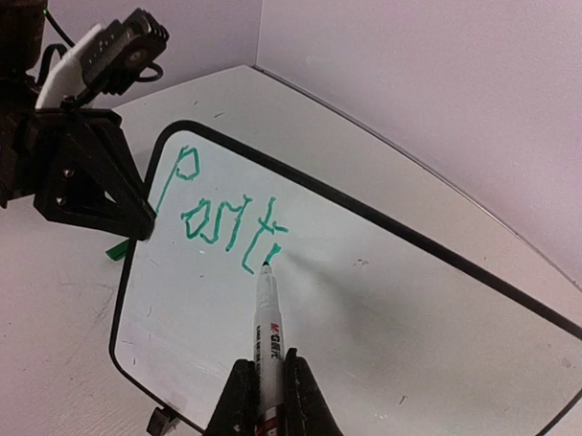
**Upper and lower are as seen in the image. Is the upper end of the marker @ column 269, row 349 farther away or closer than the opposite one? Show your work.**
Ends: upper column 266, row 263; lower column 272, row 435
Axis, lower to upper (right, down, forward): [-0.08, -0.34, 0.94]
Result: Farther away

